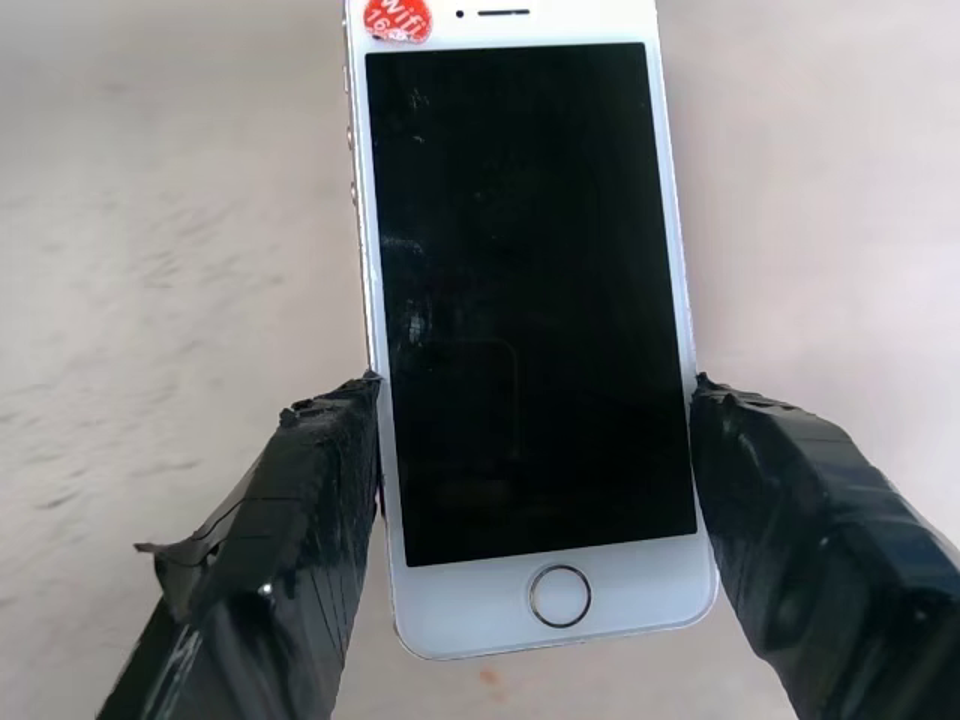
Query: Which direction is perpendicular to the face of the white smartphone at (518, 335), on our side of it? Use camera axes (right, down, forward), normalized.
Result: [0.06, -0.08, -1.00]
